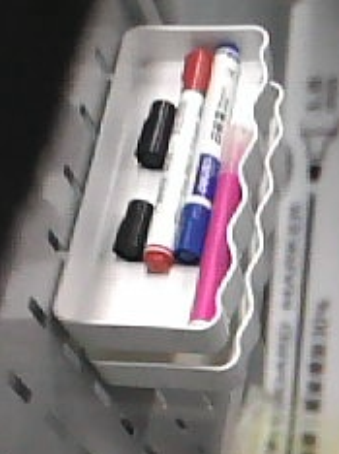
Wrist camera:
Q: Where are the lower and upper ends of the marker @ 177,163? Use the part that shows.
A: 153,272 and 203,48
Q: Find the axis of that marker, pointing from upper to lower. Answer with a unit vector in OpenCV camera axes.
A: [-0.19, 0.78, -0.59]
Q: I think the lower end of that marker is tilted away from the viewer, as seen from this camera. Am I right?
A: No
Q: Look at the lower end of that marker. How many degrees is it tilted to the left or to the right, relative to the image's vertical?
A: 13 deg left
